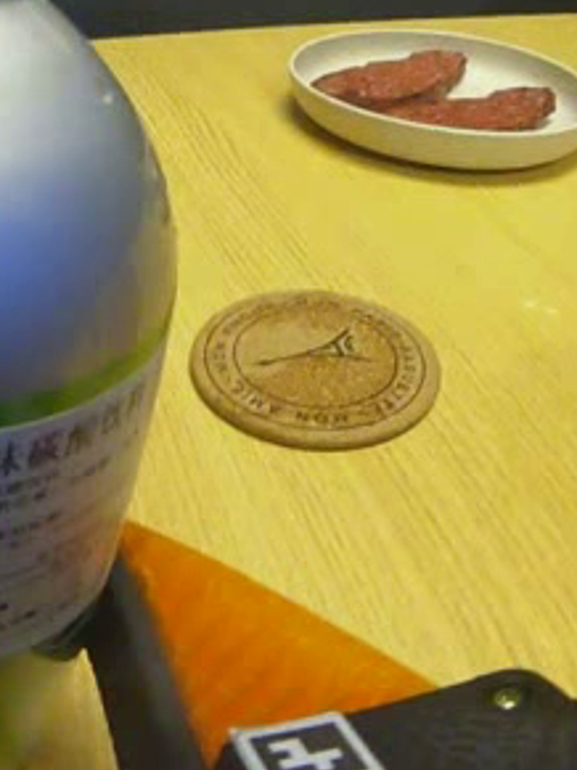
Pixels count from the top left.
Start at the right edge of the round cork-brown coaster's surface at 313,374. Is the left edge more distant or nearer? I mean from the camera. Nearer
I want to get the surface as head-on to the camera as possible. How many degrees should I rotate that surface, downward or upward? Turn it 46 degrees downward
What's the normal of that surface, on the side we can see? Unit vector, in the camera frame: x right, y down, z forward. [0.16, -0.70, -0.69]
